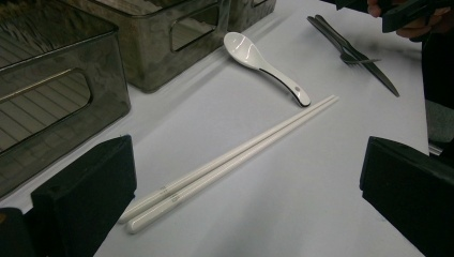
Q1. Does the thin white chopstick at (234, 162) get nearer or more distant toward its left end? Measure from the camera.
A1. nearer

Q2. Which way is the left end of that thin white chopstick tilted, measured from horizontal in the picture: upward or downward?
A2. downward

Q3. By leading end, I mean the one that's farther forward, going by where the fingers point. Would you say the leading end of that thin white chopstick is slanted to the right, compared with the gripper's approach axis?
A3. yes

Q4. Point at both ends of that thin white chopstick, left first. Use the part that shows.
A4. (127, 231) and (336, 95)

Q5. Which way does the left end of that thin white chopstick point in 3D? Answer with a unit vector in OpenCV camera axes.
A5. (-0.76, 0.41, -0.51)

